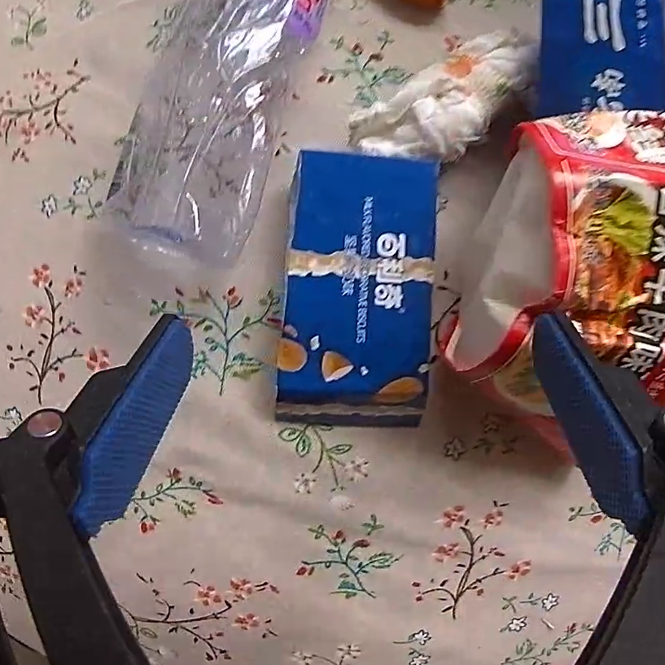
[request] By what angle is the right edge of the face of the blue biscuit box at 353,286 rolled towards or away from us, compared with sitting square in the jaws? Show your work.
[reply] Normal (right, down, forward): [0.03, 0.02, -1.00]
Line between the fingertips: [1.00, 0.01, -0.04]
Result: 4 degrees away from us
